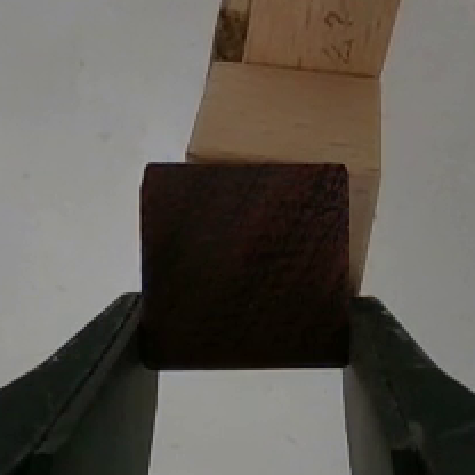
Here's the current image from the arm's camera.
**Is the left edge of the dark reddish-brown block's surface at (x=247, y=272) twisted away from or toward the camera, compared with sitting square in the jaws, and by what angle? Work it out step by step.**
Normal (right, down, forward): (-0.03, 0.10, -0.99)
Line between the fingertips: (1.00, -0.01, -0.05)
Result: Toward the camera by 1 deg.

